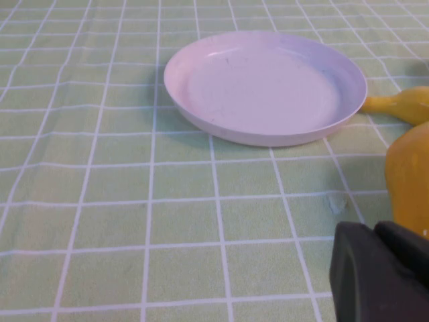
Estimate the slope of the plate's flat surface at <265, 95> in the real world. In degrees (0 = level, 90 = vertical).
2 degrees
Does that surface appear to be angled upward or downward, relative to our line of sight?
up
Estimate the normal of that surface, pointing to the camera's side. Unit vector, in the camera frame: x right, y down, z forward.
[0.01, -0.73, -0.68]
